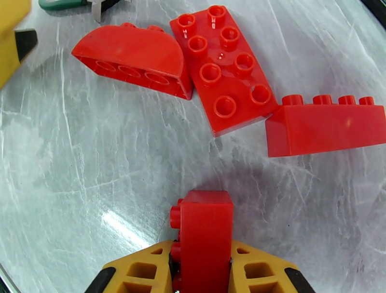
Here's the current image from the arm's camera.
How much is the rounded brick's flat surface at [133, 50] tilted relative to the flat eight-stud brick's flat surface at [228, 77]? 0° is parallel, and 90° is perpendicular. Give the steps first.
Normal (right, down, forward): [-0.12, -0.04, -0.99]
Other normal: [-0.11, -0.08, -0.99]
Result: 2°.
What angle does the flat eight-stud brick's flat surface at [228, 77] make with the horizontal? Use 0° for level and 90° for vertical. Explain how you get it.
Normal (right, down, forward): [-0.11, -0.08, -0.99]
Up: [-0.10, -0.07, -0.99]
Result: 1°.
